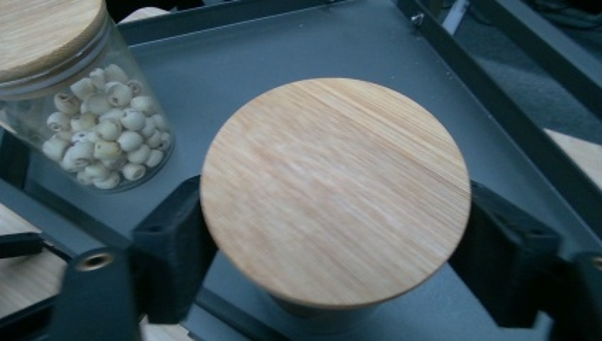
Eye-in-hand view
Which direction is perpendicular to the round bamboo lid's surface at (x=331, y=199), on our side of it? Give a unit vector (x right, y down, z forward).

(0.00, -0.54, -0.84)

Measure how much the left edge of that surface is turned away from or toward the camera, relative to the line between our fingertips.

1° away

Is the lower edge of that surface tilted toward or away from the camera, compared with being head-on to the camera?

Toward

